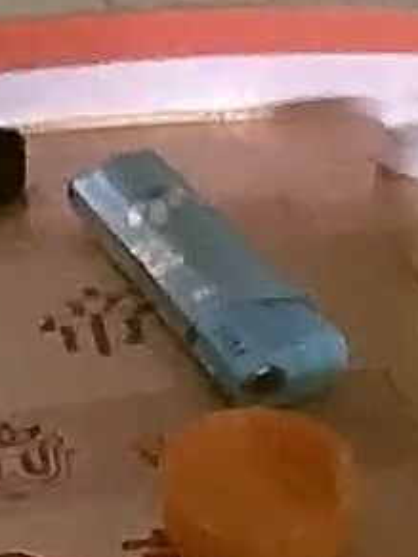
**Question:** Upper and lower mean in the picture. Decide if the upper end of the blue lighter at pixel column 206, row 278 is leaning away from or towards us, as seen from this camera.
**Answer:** Away from us.

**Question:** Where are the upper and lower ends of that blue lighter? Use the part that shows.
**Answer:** column 95, row 157 and column 316, row 402

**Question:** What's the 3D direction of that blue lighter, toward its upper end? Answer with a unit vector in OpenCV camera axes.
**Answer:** [-0.45, -0.51, 0.73]

